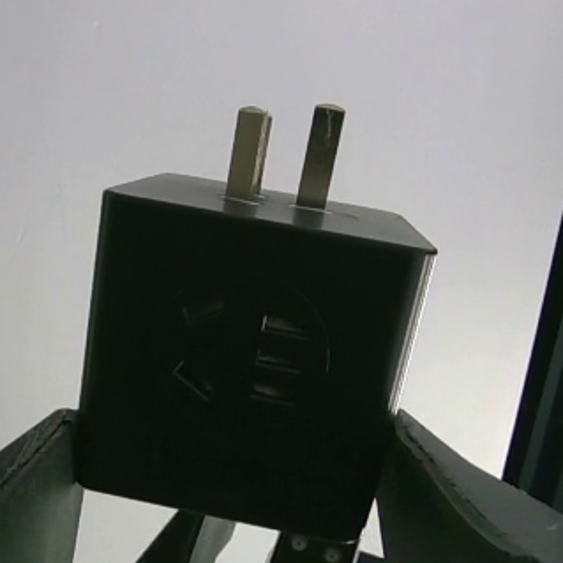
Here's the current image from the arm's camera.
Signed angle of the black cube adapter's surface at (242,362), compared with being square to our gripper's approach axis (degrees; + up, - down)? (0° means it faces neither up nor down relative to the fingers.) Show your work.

Normal (right, down, forward): x=-0.01, y=0.16, z=-0.99
Fingers: x=-0.05, y=-0.71, z=0.70
Result: 36

